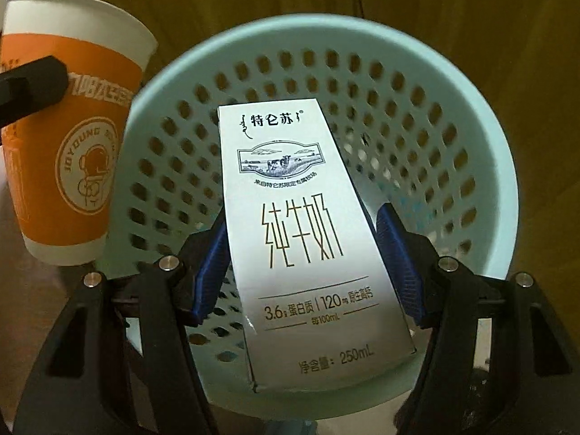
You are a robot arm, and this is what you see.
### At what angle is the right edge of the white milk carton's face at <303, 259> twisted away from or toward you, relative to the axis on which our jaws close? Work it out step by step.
Normal (right, down, forward): [0.00, -0.41, -0.91]
Line between the fingertips: [1.00, 0.01, -0.07]
Result: 3° away from me

